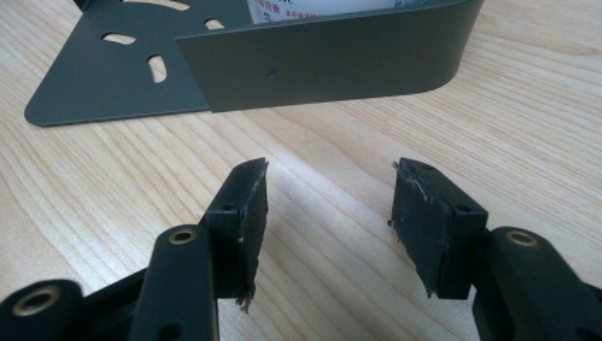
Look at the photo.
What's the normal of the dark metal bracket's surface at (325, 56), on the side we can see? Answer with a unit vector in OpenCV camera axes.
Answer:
[0.03, 0.86, -0.51]
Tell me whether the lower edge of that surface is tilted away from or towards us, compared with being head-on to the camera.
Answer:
Away from us
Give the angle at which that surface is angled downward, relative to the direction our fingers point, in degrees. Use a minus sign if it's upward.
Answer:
41
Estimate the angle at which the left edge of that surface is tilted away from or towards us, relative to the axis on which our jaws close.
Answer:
2 degrees towards us
